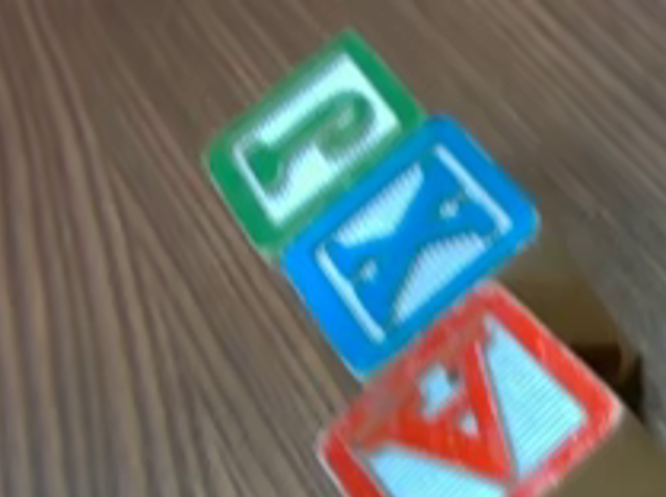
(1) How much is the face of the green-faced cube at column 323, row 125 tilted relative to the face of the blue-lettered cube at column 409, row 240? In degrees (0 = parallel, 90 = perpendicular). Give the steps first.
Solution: Normal (right, down, forward): [-0.58, -0.58, -0.57]
Other normal: [-0.58, -0.57, -0.58]
Result: 0 deg
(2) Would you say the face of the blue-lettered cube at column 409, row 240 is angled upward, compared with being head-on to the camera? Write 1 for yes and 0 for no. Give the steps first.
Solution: Normal (right, down, forward): [-0.58, -0.57, -0.58]
Result: 1
